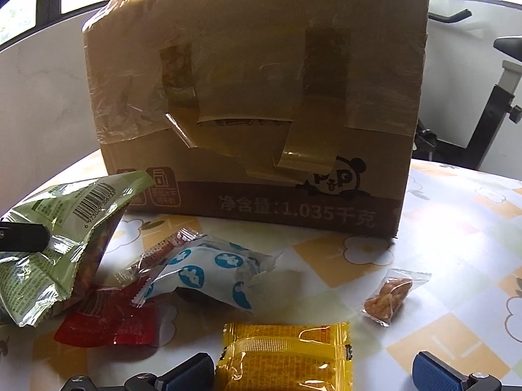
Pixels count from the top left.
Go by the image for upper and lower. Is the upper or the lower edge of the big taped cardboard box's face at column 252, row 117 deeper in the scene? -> lower
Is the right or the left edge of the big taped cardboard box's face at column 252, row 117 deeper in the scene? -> left
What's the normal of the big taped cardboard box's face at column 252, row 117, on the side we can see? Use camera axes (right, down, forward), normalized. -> x=-0.34, y=0.46, z=-0.82
